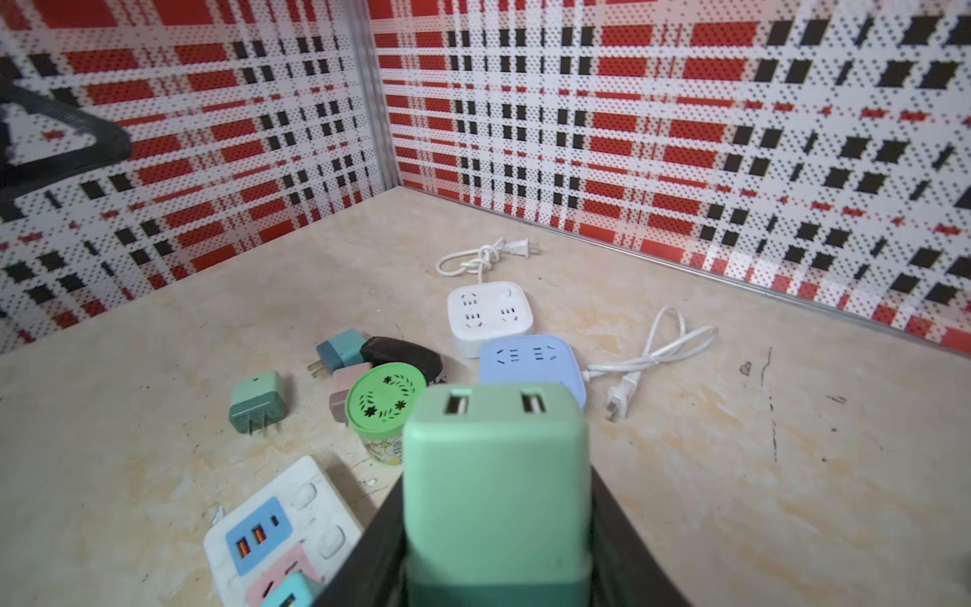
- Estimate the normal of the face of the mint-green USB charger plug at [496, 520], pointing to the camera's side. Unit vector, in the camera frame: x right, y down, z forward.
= (-0.03, 0.05, -1.00)
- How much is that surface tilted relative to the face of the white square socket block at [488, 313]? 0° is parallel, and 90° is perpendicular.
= 54 deg
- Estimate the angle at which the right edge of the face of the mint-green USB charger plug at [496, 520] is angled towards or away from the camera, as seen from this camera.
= 0 deg
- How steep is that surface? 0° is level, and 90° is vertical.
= 55 deg
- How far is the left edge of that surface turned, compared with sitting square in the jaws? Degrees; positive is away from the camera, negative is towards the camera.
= 1
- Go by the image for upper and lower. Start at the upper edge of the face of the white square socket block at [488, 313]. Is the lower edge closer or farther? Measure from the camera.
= closer
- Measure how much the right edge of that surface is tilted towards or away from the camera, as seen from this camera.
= towards by 4 deg
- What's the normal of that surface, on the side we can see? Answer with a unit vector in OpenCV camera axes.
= (-0.05, -0.78, -0.63)
